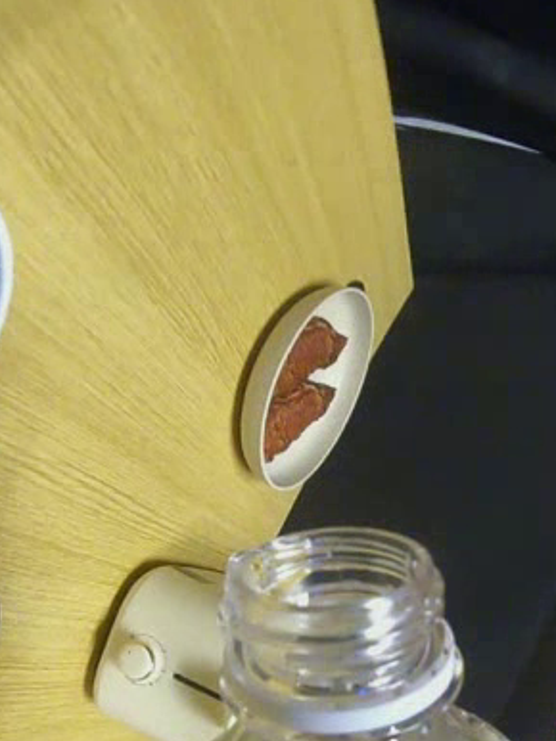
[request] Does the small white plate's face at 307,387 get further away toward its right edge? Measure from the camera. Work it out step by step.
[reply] Normal (right, down, forward): (0.86, 0.22, -0.45)
Result: yep
